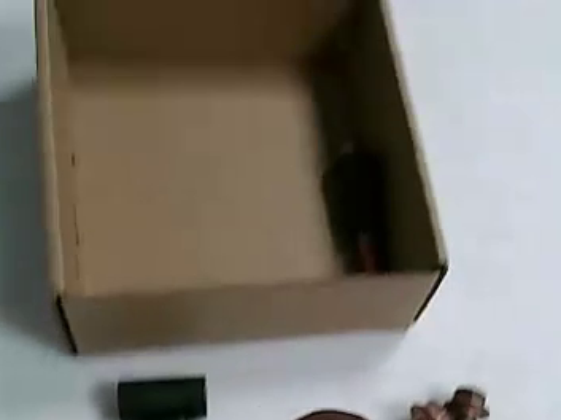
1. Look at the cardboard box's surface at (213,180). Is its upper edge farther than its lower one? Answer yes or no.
yes
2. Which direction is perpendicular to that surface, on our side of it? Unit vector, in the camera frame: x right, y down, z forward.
(0.10, -0.56, -0.82)
